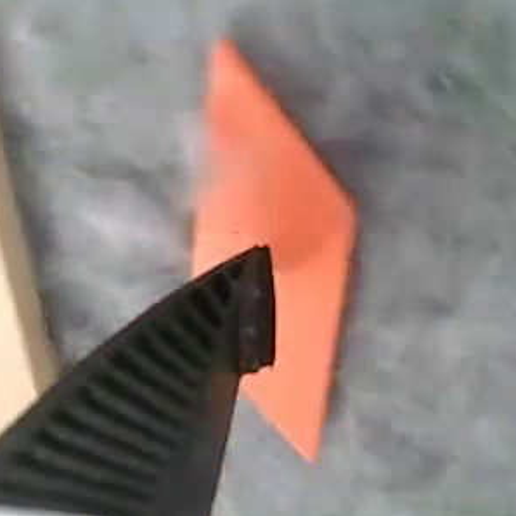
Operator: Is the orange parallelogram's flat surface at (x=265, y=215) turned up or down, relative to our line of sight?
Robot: down
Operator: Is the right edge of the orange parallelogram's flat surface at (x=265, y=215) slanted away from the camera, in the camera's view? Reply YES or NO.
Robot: NO
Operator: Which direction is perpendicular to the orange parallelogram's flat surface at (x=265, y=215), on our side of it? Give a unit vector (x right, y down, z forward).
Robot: (-0.17, 0.42, -0.89)
